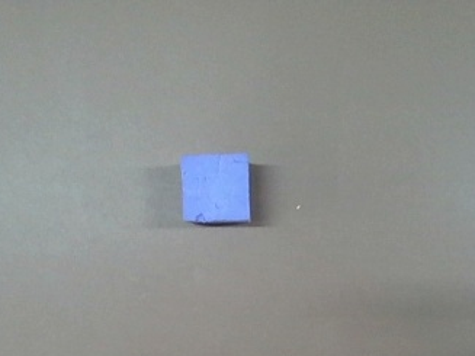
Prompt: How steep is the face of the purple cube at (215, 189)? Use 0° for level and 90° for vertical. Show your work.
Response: Normal (right, down, forward): x=-0.01, y=-0.12, z=-0.99
Up: x=-0.04, y=-0.11, z=-0.99
Result: 2 degrees

